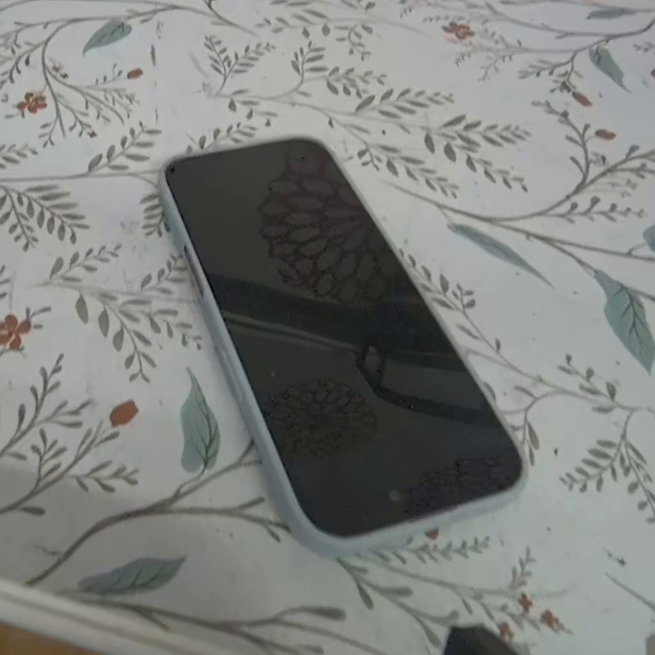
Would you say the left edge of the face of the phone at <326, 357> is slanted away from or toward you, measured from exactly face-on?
toward me
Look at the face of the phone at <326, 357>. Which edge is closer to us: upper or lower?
the lower edge
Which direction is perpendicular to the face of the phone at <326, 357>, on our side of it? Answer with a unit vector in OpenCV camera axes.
(0.25, -0.55, -0.80)
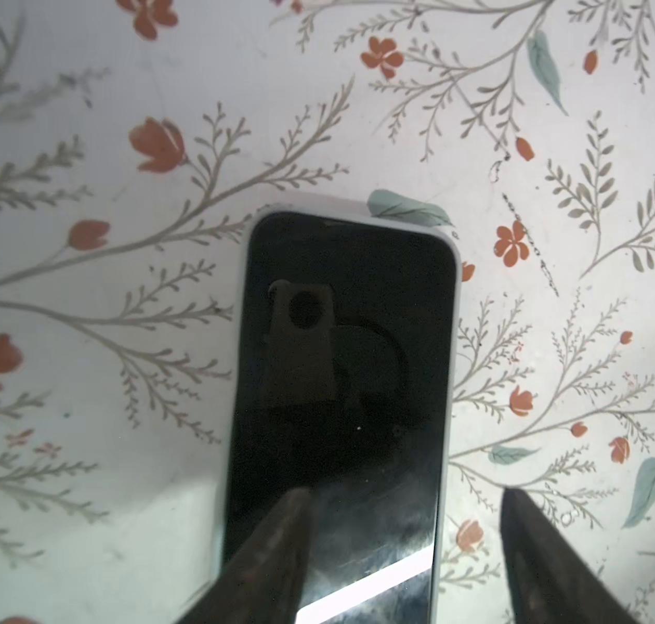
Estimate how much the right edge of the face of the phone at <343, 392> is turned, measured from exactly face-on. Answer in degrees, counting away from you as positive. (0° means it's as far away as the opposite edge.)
6
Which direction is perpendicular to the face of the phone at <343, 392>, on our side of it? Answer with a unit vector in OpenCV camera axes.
(0.05, 0.03, -1.00)
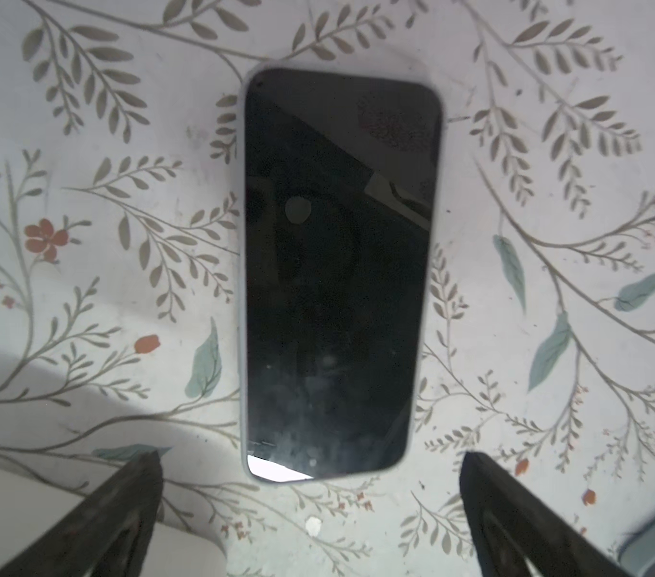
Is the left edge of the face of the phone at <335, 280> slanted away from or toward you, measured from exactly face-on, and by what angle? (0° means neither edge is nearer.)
13 degrees toward me
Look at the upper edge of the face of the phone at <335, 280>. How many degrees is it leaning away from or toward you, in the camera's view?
13 degrees toward me
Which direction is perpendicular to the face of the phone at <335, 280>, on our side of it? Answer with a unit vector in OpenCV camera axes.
(0.19, 0.25, -0.95)
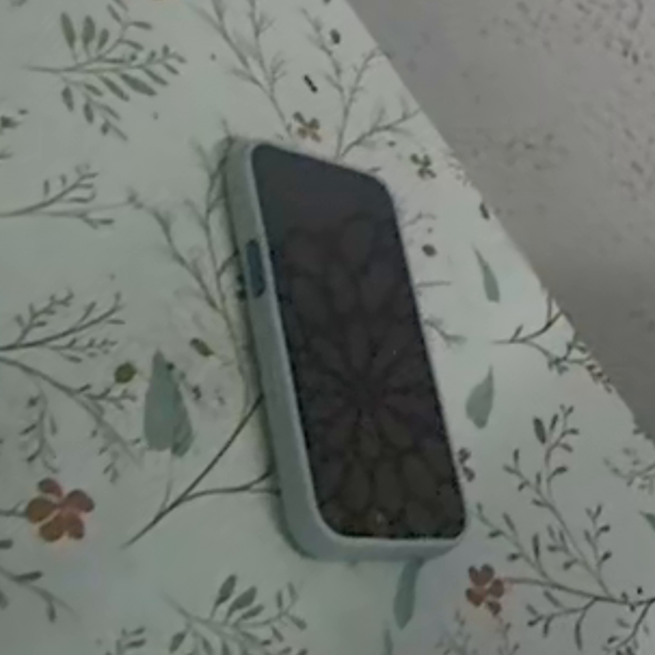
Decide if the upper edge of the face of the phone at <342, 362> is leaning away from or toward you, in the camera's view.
away from me
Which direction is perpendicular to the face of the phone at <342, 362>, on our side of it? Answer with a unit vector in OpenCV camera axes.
(0.67, -0.46, -0.58)
